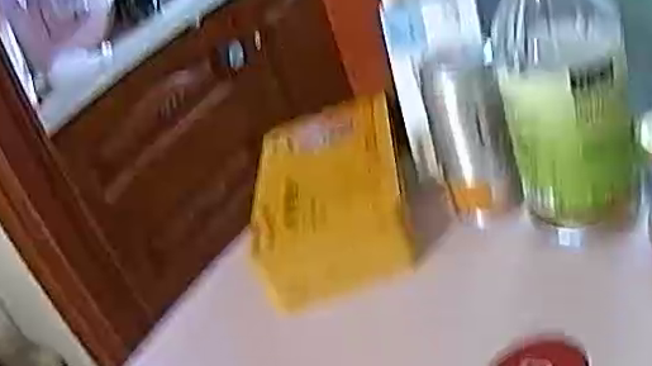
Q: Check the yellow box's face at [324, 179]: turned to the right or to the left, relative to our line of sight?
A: left
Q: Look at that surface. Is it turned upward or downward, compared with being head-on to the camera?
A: up
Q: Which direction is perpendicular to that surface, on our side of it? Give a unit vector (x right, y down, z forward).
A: [-0.35, -0.82, -0.46]
